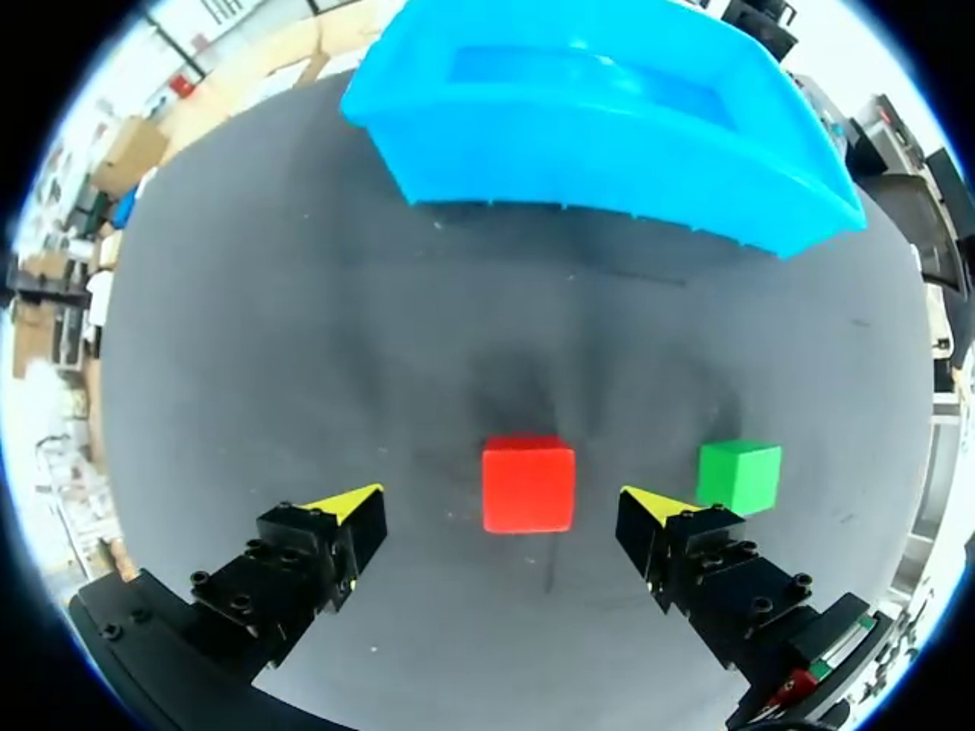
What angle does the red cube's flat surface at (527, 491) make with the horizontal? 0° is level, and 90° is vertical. 2 degrees.
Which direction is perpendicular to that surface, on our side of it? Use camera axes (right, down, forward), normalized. [-0.07, -0.07, -1.00]
